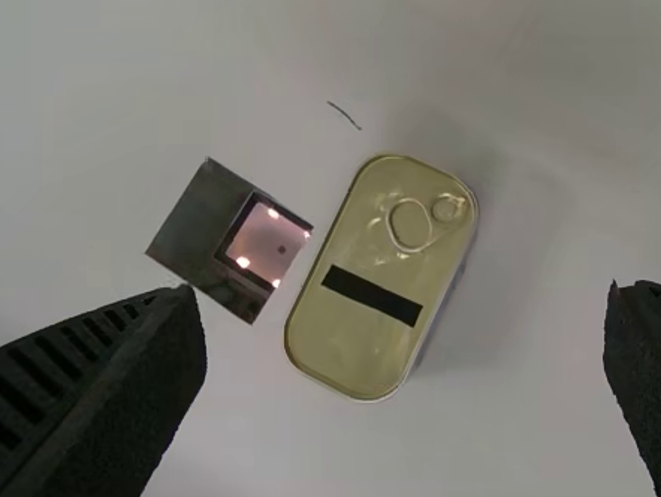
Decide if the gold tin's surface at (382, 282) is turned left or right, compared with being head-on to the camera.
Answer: left
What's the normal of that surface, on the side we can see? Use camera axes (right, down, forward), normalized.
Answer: [-0.28, -0.13, -0.95]
